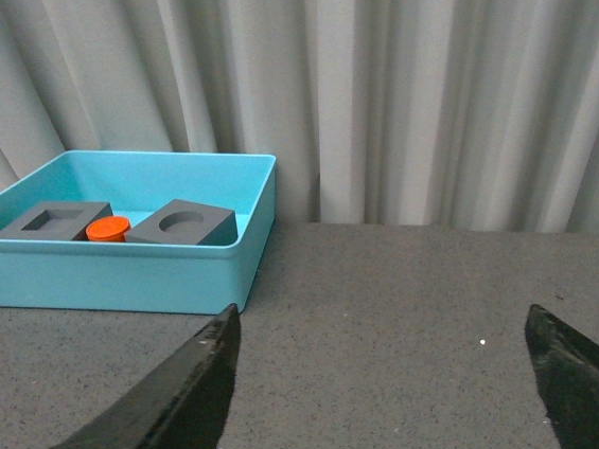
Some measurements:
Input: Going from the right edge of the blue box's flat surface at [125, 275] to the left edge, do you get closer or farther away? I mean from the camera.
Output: farther away
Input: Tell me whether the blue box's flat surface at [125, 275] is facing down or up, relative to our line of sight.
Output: down
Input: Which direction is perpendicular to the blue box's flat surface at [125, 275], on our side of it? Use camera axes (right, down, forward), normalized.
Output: [-0.11, 0.59, -0.80]
